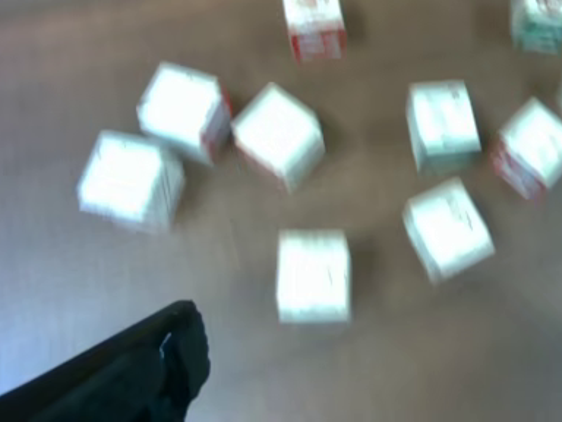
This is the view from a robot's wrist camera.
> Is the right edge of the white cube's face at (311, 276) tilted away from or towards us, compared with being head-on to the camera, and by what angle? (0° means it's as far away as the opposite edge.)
Towards by 7 deg
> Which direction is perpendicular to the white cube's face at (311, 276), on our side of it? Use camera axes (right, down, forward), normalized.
x=-0.17, y=-0.21, z=-0.96
